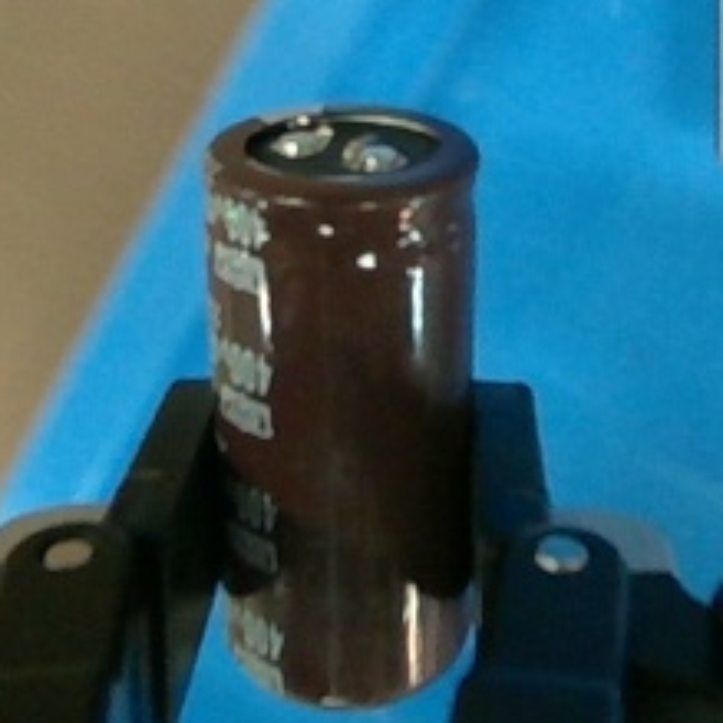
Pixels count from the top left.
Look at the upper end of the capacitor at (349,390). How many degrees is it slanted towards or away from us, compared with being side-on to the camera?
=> 31 degrees towards us
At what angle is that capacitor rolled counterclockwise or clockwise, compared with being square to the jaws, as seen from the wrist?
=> 2 degrees clockwise
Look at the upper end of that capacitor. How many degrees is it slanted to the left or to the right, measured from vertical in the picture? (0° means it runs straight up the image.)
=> 0 degrees
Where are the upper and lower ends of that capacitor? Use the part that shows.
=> (348,107) and (351,708)
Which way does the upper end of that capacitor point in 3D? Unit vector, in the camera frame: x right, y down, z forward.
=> x=-0.01, y=-0.88, z=-0.47
